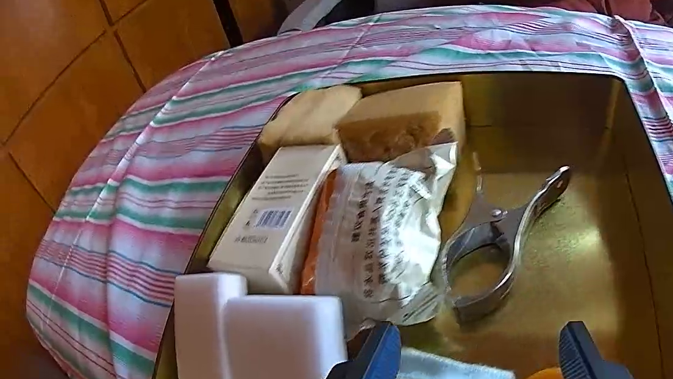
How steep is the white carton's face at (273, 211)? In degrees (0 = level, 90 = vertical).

4°

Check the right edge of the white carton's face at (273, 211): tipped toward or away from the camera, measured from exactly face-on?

Toward

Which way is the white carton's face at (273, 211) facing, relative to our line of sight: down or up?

Up

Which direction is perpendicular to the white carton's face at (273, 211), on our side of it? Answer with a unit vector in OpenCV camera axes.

x=-0.36, y=-0.70, z=-0.62

